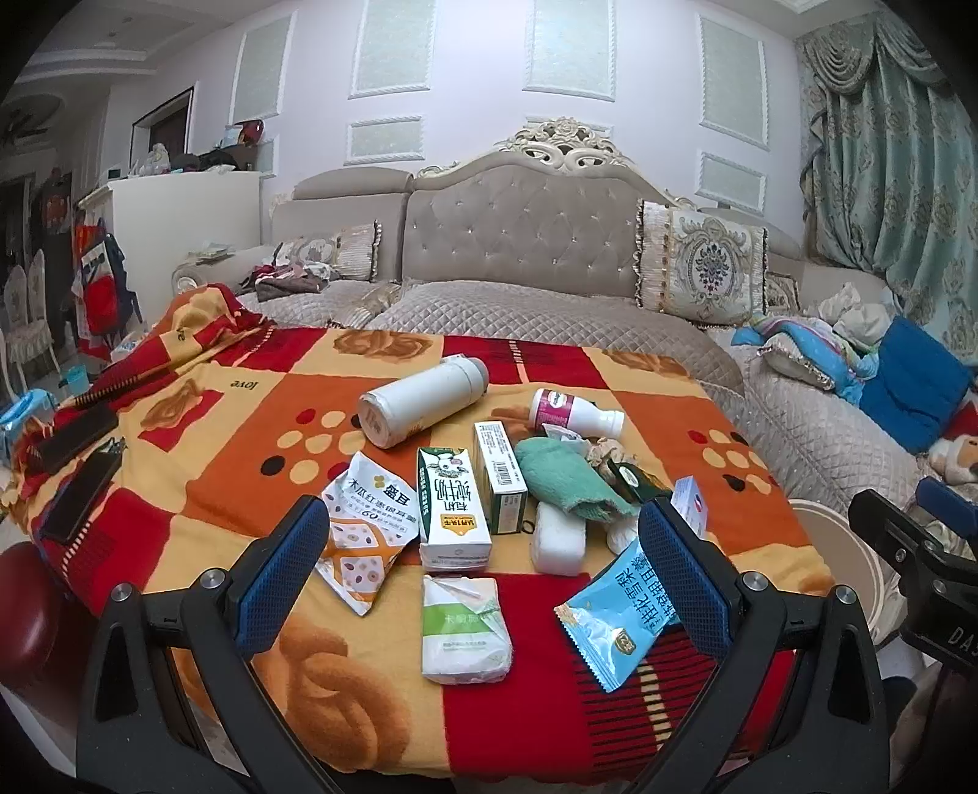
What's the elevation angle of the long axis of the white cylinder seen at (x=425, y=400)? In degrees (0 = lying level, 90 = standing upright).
1°
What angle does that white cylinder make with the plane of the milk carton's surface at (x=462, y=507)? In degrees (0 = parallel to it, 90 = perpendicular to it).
7°
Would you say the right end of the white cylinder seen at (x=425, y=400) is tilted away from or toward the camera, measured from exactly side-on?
away
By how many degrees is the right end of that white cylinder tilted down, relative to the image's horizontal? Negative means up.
-27
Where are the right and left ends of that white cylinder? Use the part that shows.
(x=487, y=369) and (x=363, y=431)
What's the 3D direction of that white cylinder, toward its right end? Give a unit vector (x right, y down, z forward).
(0.62, -0.36, 0.70)
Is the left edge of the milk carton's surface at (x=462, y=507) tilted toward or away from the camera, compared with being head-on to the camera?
toward
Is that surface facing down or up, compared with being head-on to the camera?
up
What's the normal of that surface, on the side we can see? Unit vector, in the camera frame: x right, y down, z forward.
(0.19, -0.88, -0.44)
